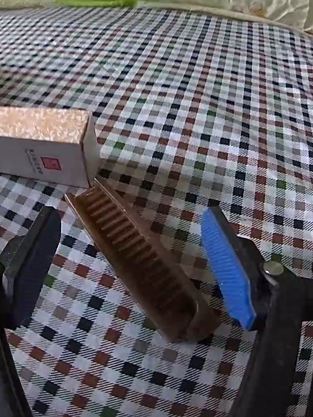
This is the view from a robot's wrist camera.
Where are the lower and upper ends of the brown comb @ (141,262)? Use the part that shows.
(203,339) and (83,182)
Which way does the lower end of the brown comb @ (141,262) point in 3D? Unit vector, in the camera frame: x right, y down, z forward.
x=0.60, y=0.71, z=-0.38
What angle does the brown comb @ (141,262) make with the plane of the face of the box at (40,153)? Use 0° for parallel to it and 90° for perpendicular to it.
47 degrees
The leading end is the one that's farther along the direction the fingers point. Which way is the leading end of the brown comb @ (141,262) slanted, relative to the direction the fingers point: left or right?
Left
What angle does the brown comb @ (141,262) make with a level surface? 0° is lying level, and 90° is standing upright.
0 degrees
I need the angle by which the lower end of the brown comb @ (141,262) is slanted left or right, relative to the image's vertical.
37 degrees right
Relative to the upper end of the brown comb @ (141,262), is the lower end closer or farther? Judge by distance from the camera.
Closer
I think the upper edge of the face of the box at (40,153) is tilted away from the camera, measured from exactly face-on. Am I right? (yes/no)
No
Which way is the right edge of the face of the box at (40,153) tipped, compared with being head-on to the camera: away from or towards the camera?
Towards
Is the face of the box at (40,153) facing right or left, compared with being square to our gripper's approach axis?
Left
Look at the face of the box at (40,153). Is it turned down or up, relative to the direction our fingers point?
Down
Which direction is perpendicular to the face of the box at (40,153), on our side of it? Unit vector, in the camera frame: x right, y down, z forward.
x=-0.10, y=0.87, z=-0.49
